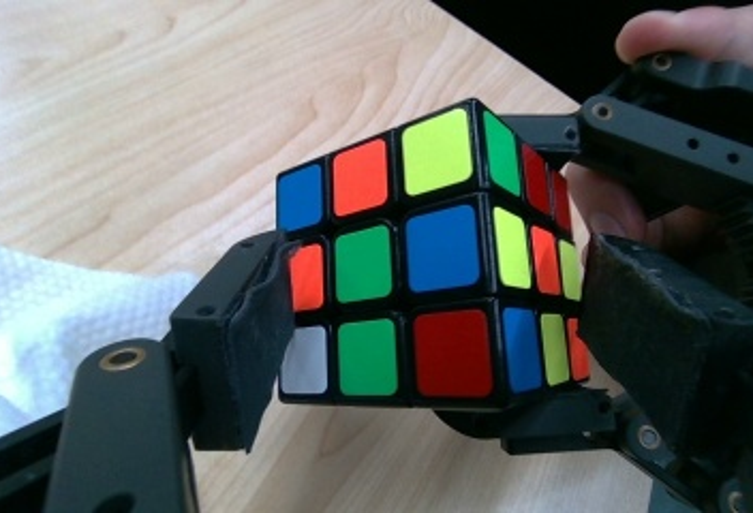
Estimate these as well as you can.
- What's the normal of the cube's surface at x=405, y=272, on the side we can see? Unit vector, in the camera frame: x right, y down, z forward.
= (-0.59, -0.18, -0.79)
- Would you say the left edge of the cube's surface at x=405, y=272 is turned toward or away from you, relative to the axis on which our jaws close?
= Away.
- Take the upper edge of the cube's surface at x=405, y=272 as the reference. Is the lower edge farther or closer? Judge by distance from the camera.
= Closer.
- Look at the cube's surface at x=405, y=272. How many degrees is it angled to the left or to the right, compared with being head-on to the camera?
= Left by 33°.
